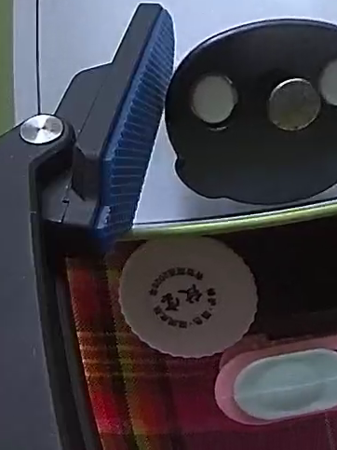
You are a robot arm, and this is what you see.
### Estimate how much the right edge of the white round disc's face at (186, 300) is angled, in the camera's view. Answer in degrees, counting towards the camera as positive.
0

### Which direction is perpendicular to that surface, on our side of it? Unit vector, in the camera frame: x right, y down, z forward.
[-0.04, 0.03, -1.00]

